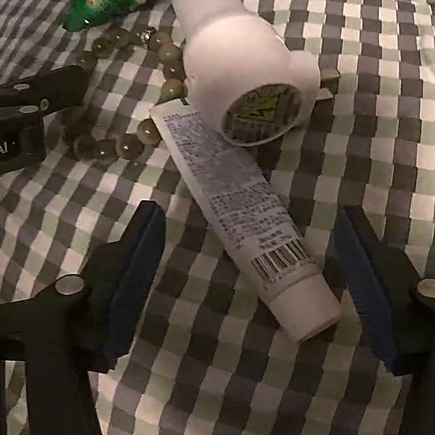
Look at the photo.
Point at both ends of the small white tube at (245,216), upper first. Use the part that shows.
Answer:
(169,98) and (325,329)
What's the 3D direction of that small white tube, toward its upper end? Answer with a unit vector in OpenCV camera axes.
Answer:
(-0.45, -0.75, 0.49)
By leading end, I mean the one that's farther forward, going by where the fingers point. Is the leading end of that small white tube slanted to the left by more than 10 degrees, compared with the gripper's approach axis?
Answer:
yes
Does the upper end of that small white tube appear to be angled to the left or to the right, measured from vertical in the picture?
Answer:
left
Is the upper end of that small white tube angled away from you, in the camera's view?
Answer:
yes
